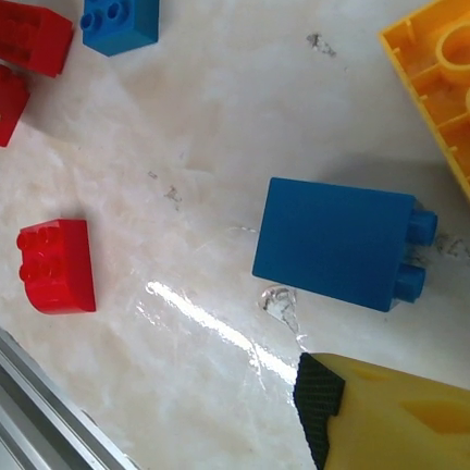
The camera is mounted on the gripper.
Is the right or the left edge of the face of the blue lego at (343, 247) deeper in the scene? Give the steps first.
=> Normal (right, down, forward): (-0.40, -0.04, -0.91)
Result: left
